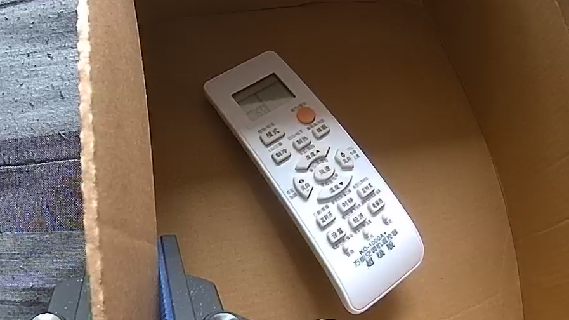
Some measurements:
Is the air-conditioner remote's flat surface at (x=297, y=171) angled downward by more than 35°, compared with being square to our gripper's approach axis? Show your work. Normal (right, down, forward): (0.14, -0.43, -0.89)
Fingers: (-0.38, -0.29, 0.88)
Result: No.
